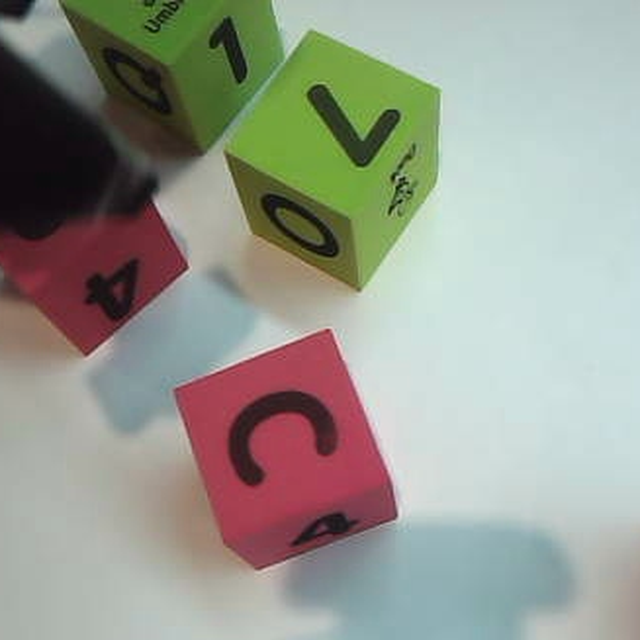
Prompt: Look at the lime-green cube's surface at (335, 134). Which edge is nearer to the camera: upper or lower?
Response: Lower.

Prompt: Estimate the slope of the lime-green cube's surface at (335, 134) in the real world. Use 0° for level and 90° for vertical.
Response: 1°.

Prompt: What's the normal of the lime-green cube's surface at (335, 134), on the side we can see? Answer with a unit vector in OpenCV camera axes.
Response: (-0.11, -0.40, -0.91)

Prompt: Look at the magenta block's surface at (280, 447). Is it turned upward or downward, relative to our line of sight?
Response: Up.

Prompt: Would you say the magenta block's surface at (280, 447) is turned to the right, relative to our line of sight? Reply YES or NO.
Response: NO

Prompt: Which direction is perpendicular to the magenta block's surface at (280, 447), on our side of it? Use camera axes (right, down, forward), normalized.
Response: (-0.12, -0.41, -0.90)

